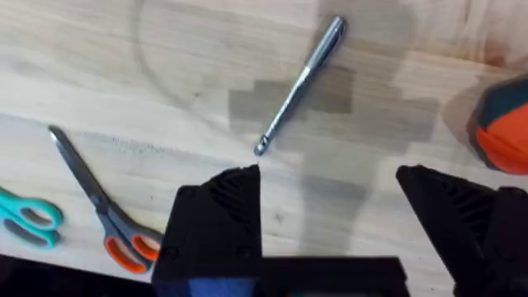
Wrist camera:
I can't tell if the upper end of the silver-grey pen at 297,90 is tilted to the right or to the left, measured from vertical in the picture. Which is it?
to the right
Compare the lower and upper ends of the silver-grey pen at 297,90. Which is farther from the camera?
the lower end
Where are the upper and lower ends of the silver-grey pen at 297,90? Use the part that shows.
343,18 and 256,154
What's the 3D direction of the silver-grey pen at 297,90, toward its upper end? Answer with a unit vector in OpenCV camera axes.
[0.49, -0.75, -0.45]
